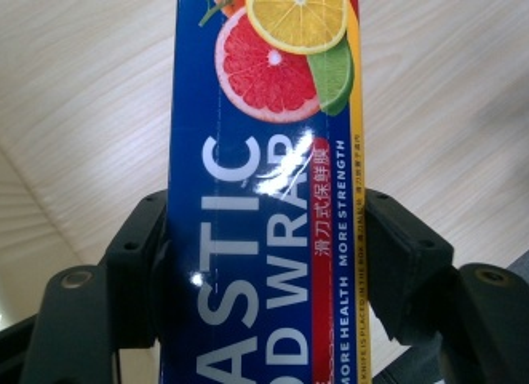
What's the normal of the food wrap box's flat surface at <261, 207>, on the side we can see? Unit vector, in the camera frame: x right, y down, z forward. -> (0.12, -0.15, -0.98)
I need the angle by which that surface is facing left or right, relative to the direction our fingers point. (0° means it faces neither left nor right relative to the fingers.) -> Right by 2 degrees
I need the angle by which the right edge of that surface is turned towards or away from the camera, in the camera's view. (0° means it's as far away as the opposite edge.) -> Away from the camera by 6 degrees
